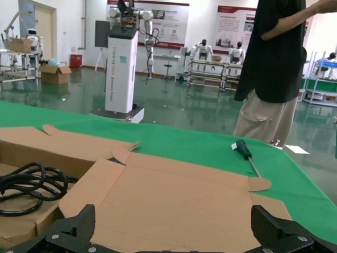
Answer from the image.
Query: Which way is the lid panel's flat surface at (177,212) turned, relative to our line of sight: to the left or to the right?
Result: Right.
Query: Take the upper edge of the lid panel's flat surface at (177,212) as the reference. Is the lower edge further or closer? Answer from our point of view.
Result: Closer.
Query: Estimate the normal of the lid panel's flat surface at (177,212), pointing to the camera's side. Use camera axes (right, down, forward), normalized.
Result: x=0.16, y=-0.92, z=-0.36
